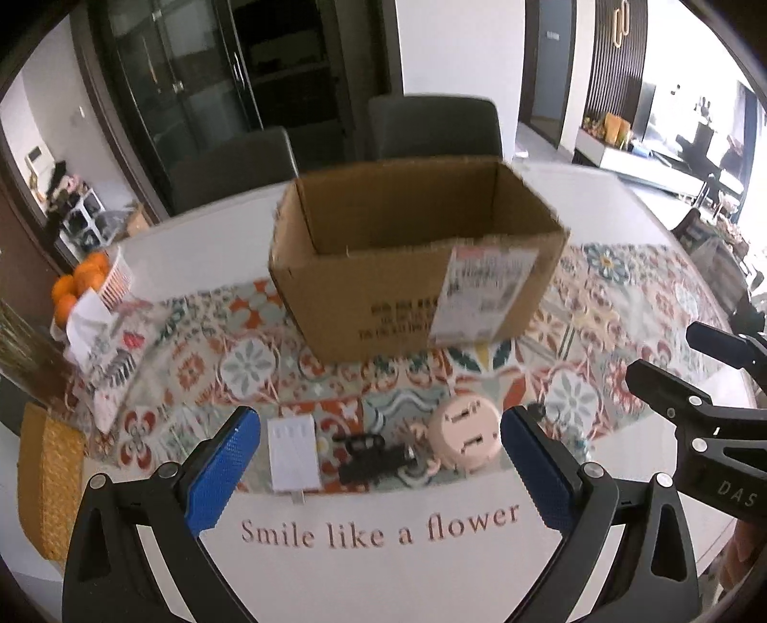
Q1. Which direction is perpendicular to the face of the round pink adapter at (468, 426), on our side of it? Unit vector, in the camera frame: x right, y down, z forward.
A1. [0.02, -0.64, -0.77]

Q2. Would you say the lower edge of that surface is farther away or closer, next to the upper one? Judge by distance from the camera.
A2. Closer.

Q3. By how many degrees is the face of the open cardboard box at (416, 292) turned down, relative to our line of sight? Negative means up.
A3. 50

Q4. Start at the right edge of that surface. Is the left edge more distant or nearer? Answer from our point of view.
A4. Nearer.

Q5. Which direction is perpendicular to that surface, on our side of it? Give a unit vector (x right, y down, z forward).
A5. [0.10, 0.79, -0.60]

